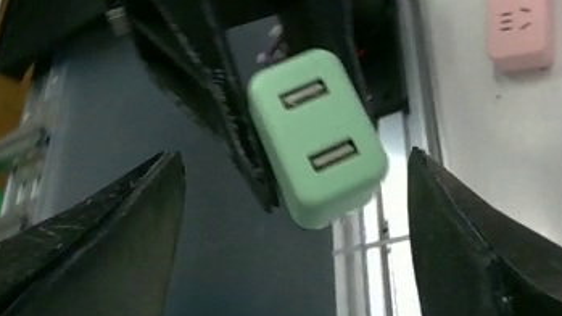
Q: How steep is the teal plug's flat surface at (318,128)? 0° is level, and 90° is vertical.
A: 36°
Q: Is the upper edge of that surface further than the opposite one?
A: yes
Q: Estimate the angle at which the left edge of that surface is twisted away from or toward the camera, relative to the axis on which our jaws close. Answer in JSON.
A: {"direction": "toward", "degrees": 2}
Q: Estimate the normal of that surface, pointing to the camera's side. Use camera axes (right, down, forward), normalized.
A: (-0.03, -0.26, -0.96)
